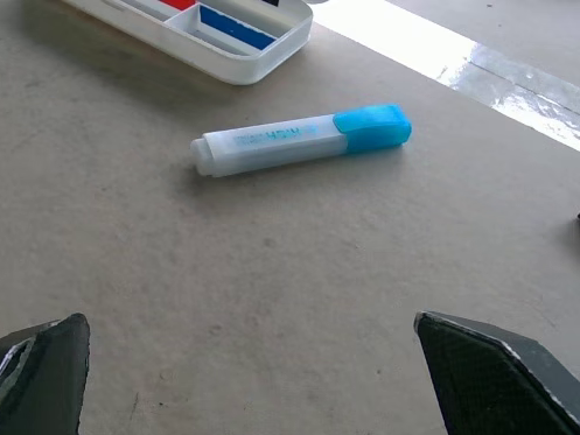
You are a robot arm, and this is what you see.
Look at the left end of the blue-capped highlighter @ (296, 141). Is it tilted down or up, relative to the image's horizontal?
down
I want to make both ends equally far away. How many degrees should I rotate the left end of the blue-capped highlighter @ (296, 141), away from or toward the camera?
turn it 27 degrees away from the camera
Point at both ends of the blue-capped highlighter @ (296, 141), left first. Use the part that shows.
(192, 159) and (411, 122)
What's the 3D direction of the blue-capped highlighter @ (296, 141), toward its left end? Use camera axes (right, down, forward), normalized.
x=-0.90, y=0.18, z=-0.40
